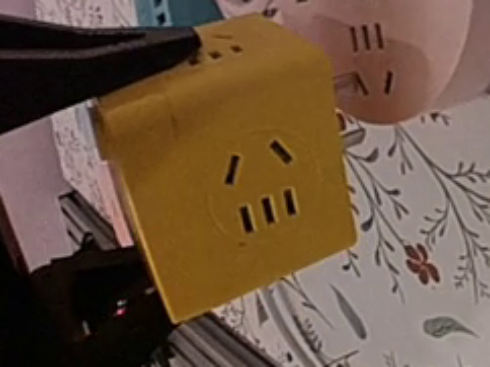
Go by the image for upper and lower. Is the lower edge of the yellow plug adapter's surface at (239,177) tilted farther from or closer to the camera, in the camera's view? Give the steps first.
Normal (right, down, forward): [0.34, 0.35, -0.87]
Result: farther from the camera

